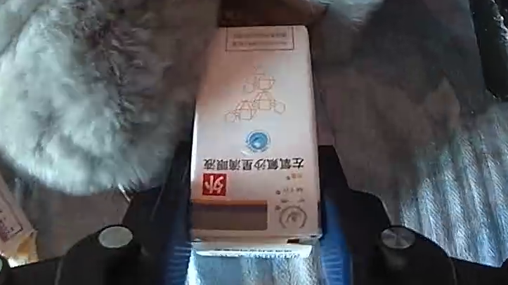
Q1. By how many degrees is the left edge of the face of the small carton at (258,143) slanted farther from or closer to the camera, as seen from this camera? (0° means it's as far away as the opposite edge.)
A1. farther by 2 deg

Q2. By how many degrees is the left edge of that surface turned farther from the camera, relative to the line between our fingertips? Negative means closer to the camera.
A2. 3

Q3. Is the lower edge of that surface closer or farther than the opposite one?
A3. closer

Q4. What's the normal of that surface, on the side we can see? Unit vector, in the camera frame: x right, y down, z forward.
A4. x=-0.04, y=-0.32, z=-0.95

